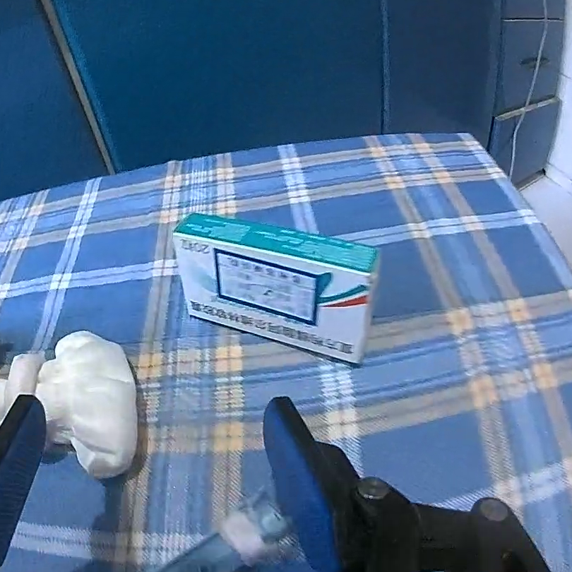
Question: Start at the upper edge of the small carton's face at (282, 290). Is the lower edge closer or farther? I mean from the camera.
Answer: farther

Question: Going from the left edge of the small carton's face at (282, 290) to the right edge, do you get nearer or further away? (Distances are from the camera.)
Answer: nearer

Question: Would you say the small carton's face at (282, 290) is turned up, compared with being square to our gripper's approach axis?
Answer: nope

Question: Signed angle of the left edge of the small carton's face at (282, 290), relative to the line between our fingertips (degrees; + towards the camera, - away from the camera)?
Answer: -34

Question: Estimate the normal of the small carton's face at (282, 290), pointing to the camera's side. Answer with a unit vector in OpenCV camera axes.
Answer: (-0.37, 0.59, -0.72)

